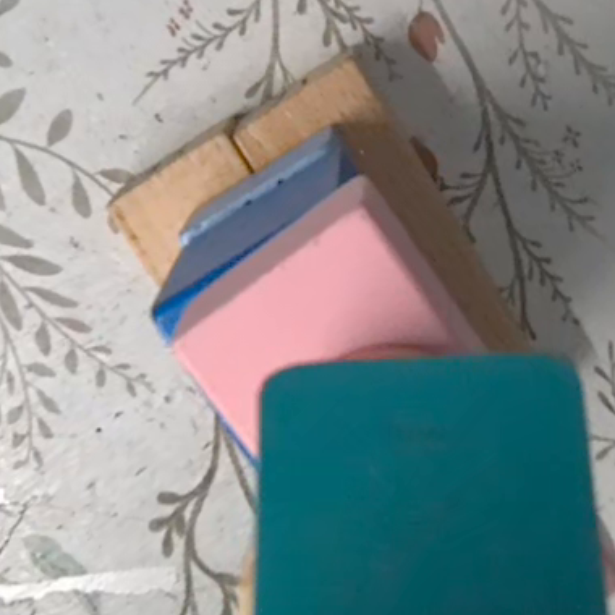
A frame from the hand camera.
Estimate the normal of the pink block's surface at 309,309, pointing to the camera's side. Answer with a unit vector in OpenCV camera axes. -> (-0.05, 0.33, -0.94)
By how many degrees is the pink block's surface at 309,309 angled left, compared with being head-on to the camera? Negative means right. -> 3
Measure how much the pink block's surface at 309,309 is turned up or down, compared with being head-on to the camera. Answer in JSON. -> {"direction": "down", "degrees": 20}
